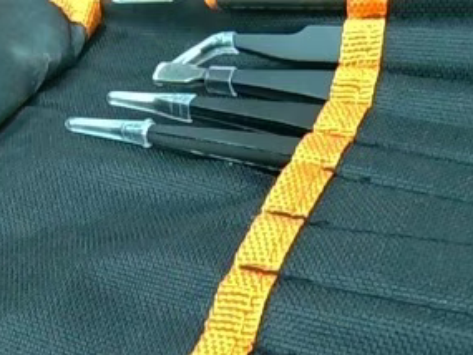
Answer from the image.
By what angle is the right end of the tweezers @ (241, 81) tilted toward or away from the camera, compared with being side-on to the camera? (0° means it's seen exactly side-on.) 24° toward.
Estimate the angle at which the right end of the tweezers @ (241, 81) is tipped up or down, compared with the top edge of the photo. 5° down.
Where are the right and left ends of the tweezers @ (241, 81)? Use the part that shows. (331, 89) and (153, 73)
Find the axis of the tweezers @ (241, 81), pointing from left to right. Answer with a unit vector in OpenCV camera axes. [0.91, 0.15, -0.39]
